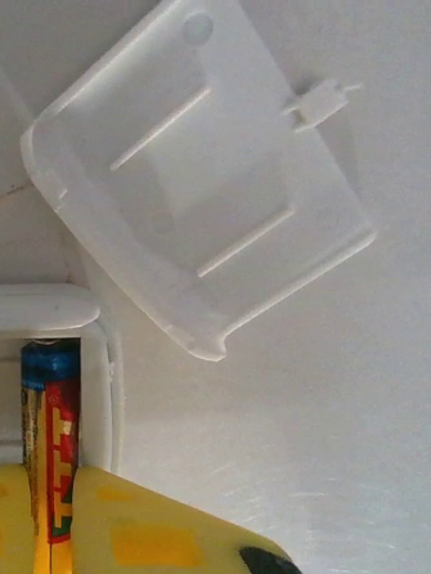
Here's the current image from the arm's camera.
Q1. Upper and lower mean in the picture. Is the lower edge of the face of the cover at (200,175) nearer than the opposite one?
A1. no

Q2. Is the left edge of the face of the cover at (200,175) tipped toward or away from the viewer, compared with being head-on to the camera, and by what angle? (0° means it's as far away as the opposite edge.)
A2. toward by 13 deg

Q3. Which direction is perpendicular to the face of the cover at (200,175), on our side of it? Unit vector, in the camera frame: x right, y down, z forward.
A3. x=0.23, y=0.46, z=-0.86

